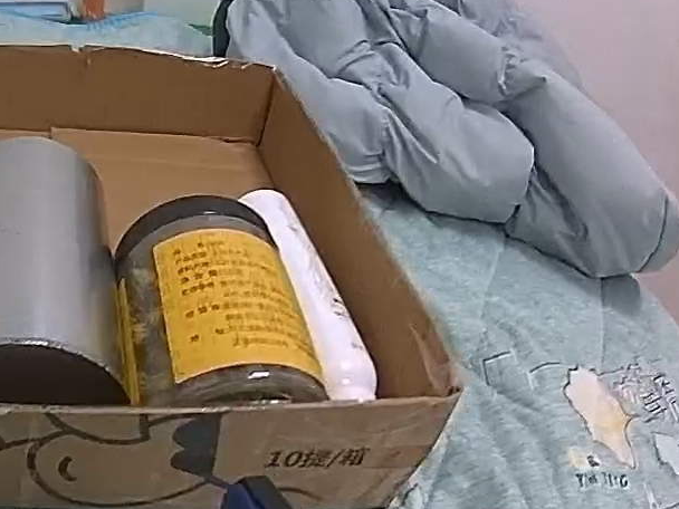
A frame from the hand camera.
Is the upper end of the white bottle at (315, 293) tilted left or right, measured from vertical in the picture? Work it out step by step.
Ends: upper (264, 184); lower (360, 405)
Result: Left
